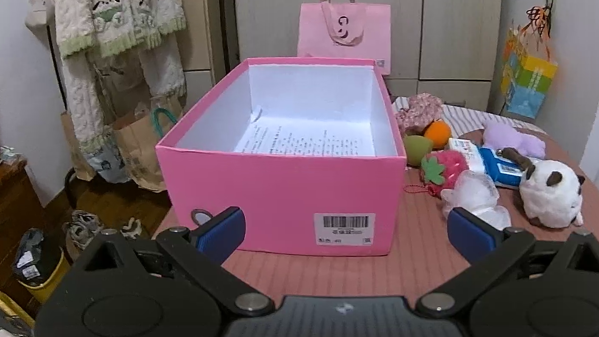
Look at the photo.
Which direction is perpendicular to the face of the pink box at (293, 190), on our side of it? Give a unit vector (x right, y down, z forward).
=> [-0.13, 0.56, -0.82]
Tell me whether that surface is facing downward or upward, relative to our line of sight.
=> Down
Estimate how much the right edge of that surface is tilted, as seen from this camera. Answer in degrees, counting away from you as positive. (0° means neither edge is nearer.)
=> -11
